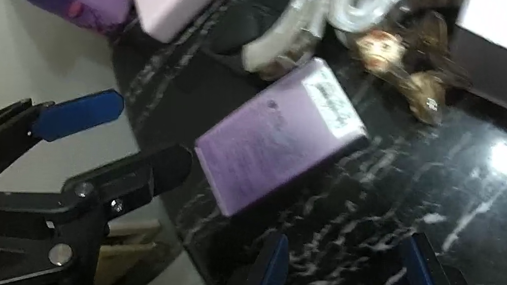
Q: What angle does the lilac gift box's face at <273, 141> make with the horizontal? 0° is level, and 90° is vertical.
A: 1°
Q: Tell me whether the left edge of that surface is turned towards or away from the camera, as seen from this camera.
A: Away from the camera
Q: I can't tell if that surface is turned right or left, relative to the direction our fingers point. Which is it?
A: Left
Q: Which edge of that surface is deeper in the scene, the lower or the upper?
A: The upper edge
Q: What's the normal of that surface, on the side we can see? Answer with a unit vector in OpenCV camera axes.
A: x=-0.49, y=-0.15, z=-0.86
